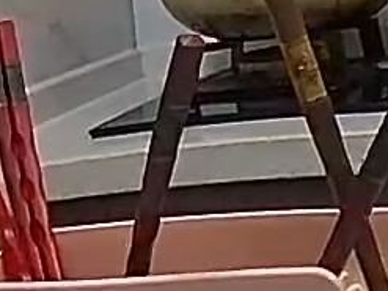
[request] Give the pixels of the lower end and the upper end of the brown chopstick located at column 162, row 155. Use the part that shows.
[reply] column 136, row 276 and column 193, row 34
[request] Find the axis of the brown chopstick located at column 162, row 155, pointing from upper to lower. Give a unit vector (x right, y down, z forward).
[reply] [-0.19, 0.83, 0.53]
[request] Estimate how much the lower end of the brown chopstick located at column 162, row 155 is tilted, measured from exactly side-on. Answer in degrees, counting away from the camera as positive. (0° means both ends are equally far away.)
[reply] 34
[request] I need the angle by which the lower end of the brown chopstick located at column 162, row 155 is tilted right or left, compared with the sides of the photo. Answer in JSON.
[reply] {"direction": "left", "degrees": 13}
